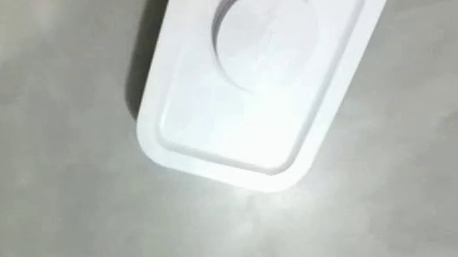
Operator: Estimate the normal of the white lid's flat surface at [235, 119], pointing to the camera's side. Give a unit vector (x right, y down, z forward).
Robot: [0.07, 0.30, -0.95]
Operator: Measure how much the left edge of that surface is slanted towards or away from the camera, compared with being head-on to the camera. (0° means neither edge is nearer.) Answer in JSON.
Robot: {"direction": "towards", "degrees": 5}
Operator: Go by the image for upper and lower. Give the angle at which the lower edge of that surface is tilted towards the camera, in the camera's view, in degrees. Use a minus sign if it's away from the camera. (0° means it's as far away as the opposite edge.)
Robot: -17
